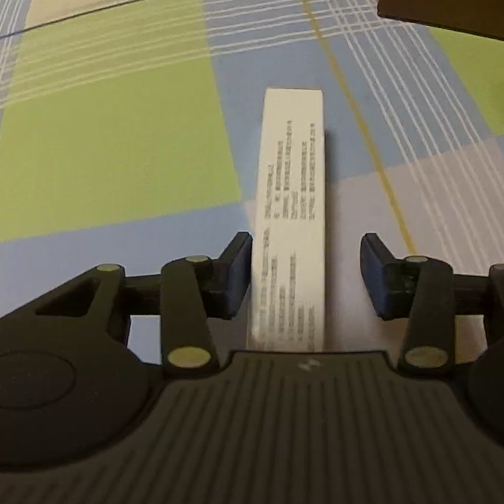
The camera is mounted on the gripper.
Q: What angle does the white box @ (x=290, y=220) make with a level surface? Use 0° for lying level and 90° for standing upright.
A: 0°
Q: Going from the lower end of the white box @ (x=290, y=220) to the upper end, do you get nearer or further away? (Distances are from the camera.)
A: further away
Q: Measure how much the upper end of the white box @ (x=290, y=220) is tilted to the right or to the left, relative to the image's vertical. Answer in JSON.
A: {"direction": "right", "degrees": 2}
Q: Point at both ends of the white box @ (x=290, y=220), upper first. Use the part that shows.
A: (x=296, y=88) and (x=285, y=351)
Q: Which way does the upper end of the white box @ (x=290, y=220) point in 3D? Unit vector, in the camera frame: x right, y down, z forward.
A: (0.07, -0.97, 0.25)
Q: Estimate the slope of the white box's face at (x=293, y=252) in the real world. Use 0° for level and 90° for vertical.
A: 3°
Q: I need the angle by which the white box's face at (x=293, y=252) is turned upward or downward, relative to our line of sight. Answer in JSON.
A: {"direction": "up", "degrees": 14}
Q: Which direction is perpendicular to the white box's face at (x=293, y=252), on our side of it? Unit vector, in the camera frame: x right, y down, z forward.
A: (-0.01, -0.24, -0.97)
